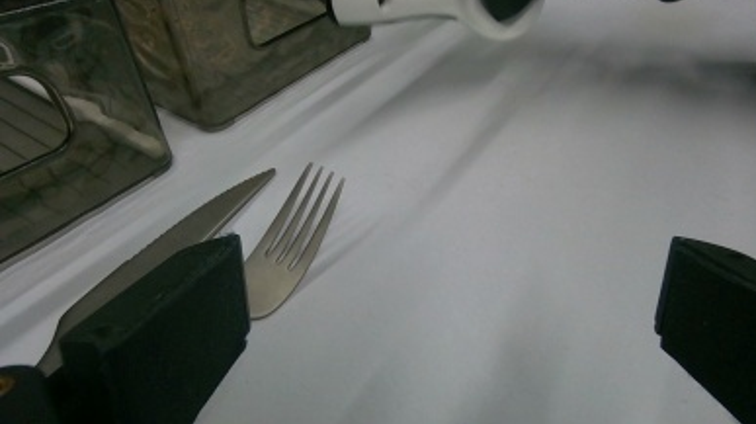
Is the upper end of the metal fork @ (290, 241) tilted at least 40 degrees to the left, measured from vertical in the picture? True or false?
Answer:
False
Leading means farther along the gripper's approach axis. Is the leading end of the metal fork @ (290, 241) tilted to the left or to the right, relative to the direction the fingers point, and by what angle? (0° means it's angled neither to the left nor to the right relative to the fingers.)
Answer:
To the right by 12 degrees
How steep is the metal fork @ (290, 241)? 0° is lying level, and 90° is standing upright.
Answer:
0 degrees
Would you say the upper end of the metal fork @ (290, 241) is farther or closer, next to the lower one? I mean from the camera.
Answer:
Farther
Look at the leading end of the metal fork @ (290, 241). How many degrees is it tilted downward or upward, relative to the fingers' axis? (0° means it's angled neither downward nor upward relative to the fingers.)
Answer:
Upward by 29 degrees
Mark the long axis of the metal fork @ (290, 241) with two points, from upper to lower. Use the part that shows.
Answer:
(328, 169) and (250, 318)
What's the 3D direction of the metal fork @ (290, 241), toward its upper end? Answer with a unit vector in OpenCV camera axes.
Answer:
[0.25, -0.69, 0.68]
